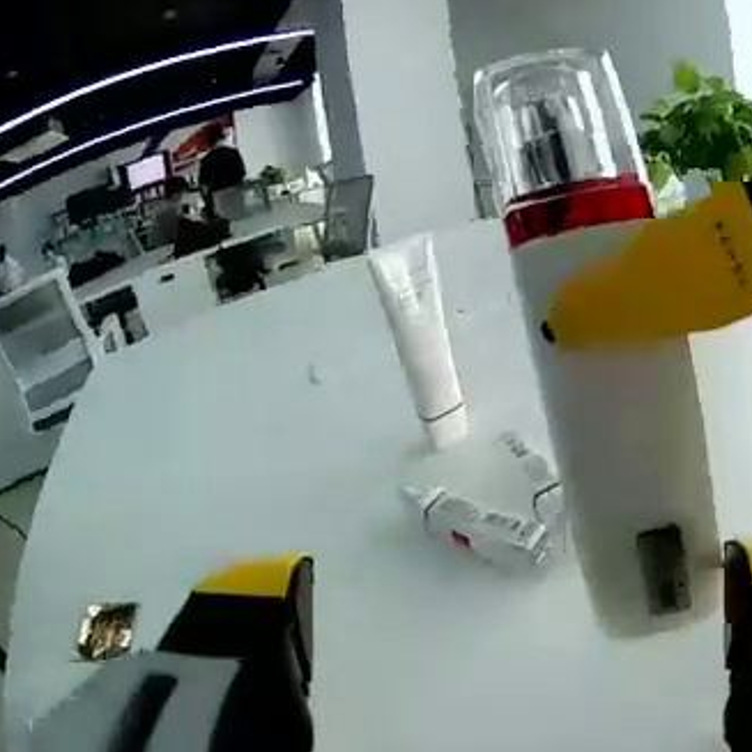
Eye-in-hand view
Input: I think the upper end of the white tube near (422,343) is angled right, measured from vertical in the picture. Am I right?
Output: nope
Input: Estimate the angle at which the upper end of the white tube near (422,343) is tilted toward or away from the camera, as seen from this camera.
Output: 23 degrees toward the camera
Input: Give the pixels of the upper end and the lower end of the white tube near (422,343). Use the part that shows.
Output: (396,241) and (451,445)
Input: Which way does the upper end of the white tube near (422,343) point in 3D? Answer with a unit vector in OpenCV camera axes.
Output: (-0.29, -0.87, -0.41)
